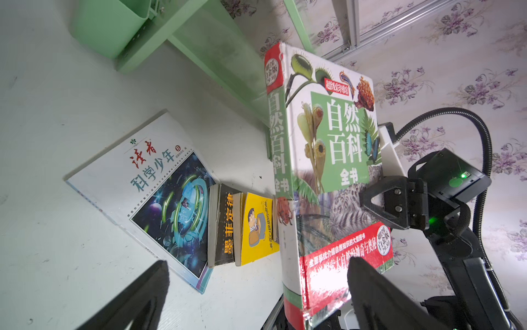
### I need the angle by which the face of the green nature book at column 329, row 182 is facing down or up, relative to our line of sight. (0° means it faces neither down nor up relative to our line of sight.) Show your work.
Normal (right, down, forward): x=0.57, y=-0.09, z=-0.82
Result: Up by 3 degrees

